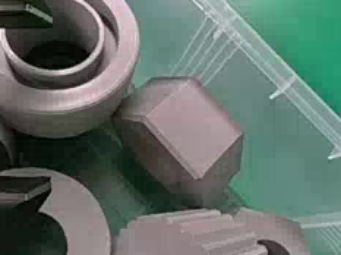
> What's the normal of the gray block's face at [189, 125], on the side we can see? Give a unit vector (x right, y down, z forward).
(0.22, -0.28, -0.94)
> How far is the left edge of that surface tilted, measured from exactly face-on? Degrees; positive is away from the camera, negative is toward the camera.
-17
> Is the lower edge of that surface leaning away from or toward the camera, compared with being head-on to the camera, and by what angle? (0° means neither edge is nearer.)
toward the camera by 17°
